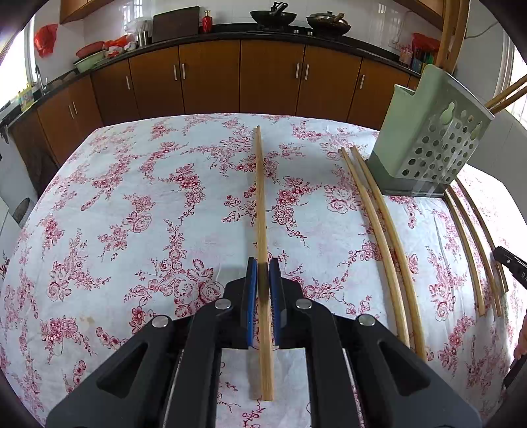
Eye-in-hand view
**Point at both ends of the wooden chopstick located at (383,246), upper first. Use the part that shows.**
(341,148) and (405,348)

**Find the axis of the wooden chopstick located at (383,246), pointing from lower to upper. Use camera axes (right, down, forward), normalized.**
(0.00, -0.78, 0.63)

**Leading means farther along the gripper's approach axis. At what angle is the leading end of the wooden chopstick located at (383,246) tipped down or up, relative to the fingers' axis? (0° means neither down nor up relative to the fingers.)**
36° up.

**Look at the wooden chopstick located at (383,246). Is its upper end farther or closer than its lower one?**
Farther.

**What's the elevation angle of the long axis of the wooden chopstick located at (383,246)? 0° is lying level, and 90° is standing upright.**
1°.

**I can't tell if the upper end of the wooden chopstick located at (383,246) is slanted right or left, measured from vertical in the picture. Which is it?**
Left.

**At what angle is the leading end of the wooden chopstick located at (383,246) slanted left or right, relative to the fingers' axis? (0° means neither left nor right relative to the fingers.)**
0°.

